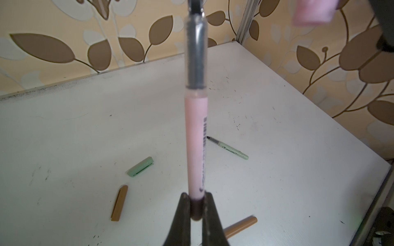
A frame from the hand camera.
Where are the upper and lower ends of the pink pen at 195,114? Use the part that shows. 193,0 and 197,220
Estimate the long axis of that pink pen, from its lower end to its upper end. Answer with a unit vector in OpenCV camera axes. x=-0.01, y=-0.93, z=-0.37
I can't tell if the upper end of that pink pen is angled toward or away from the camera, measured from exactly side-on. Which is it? toward
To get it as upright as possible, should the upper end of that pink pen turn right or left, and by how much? turn it 15° right
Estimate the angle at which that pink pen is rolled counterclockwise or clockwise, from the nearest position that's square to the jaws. 1° counterclockwise
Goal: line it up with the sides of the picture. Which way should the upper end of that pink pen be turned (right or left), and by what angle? turn it 1° right
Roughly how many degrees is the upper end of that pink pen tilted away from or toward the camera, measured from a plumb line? 32° away
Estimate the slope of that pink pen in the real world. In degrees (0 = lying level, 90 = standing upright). 55°
